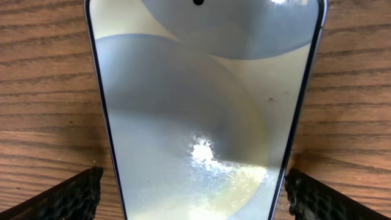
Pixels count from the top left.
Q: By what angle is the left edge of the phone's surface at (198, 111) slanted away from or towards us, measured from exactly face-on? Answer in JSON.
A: {"direction": "away", "degrees": 4}
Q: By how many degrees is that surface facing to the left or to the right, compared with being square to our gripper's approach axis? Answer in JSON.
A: {"direction": "left", "degrees": 4}
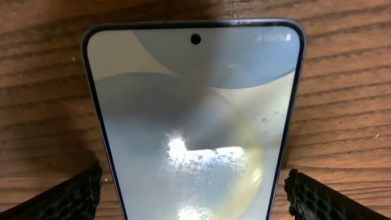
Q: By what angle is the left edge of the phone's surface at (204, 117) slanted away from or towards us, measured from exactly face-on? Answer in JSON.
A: {"direction": "towards", "degrees": 5}
